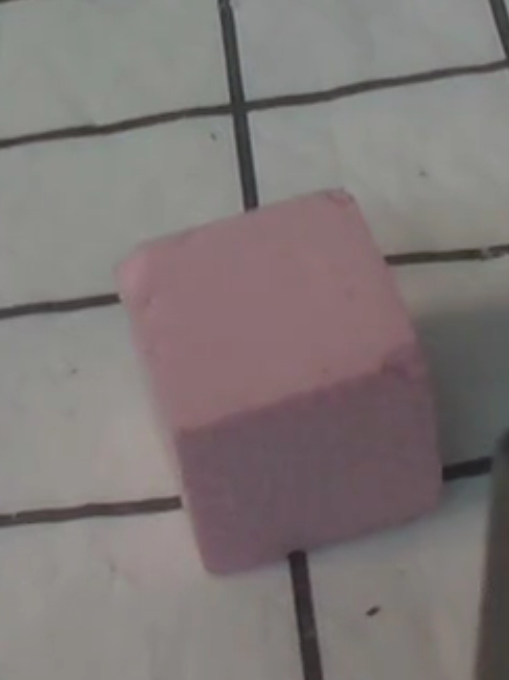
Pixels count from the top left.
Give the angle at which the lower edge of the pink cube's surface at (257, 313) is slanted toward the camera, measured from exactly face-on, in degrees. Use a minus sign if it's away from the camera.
37

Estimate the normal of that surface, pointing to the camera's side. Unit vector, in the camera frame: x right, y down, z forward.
(-0.10, -0.59, -0.80)

